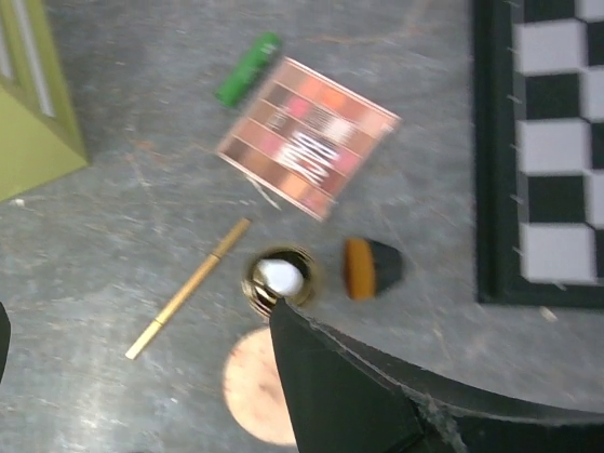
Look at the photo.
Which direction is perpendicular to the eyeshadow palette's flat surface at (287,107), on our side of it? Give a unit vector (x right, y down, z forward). x=0.04, y=-0.22, z=-0.98
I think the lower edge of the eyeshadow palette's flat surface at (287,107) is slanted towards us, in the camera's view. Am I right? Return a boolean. True
